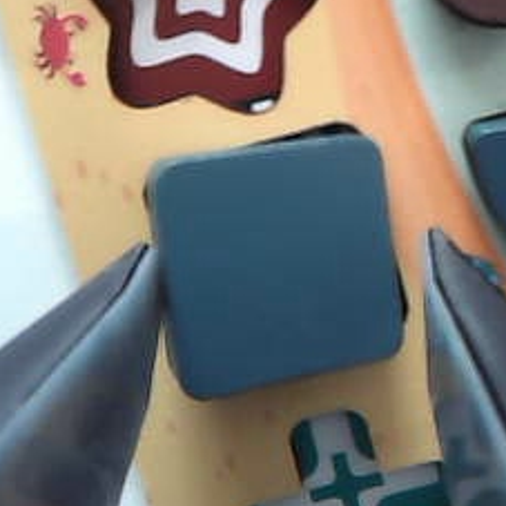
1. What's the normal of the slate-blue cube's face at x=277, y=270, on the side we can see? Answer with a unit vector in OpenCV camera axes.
(0.11, 0.26, -0.96)
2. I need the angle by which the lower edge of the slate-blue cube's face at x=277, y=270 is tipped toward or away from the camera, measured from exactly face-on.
16 degrees away from the camera
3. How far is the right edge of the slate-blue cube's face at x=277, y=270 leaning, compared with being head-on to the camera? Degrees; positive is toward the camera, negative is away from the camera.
-8
